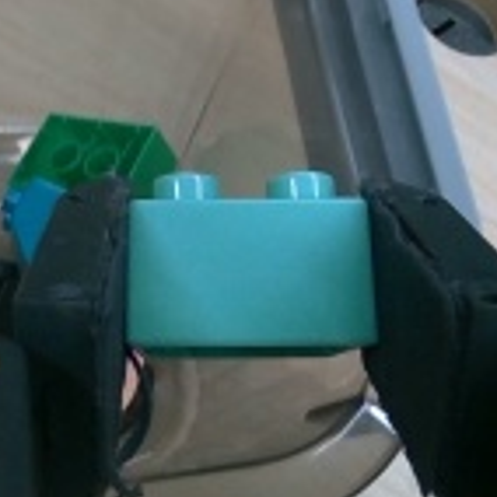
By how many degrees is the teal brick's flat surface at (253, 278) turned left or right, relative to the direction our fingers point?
Left by 1 degree
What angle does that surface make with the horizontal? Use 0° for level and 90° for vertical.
13 degrees
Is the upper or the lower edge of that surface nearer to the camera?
The lower edge
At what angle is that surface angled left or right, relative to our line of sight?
Right by 5 degrees
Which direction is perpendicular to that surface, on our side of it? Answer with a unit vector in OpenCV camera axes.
(0.08, -0.23, -0.97)
